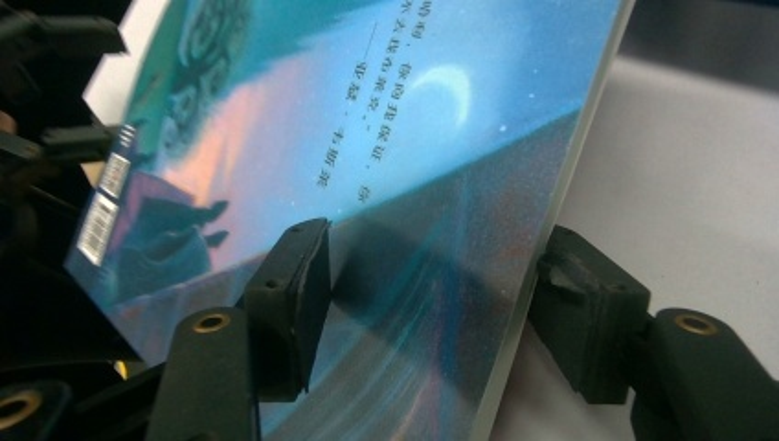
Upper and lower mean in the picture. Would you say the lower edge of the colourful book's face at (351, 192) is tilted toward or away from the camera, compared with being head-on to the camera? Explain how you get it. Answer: Normal (right, down, forward): x=-0.50, y=-0.12, z=-0.86
Result: Toward
